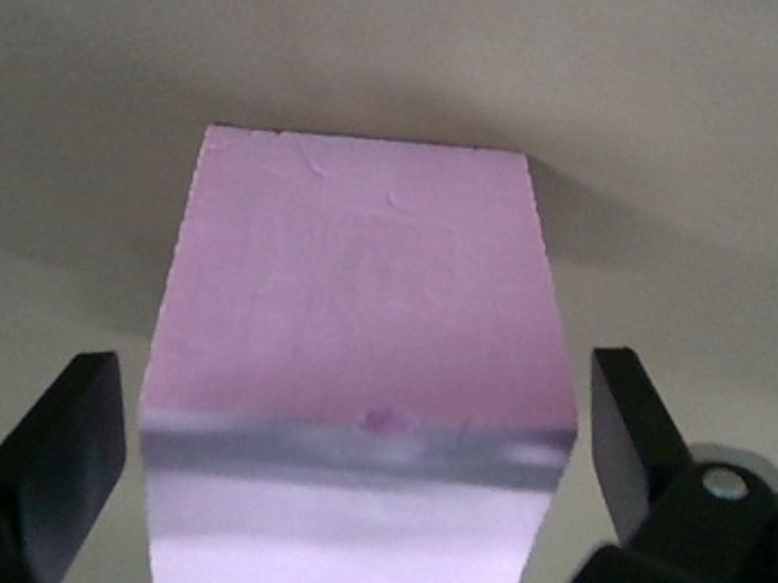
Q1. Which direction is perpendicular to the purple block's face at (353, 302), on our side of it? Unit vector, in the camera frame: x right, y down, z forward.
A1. x=0.08, y=-0.66, z=-0.75

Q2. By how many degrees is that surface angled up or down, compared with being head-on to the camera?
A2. up by 40 degrees

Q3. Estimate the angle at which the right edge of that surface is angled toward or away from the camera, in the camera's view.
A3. away by 4 degrees

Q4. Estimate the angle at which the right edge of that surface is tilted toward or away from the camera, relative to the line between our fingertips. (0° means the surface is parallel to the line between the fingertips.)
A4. away by 6 degrees

